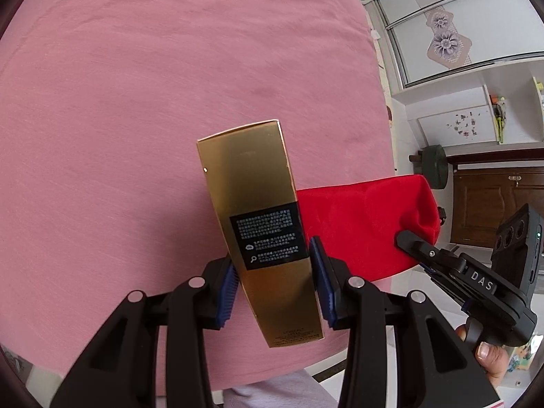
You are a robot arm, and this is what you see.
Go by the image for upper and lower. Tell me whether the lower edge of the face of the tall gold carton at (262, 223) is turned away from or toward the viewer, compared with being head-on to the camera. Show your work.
Normal (right, down, forward): (0.02, 0.25, -0.97)
Result: away from the viewer

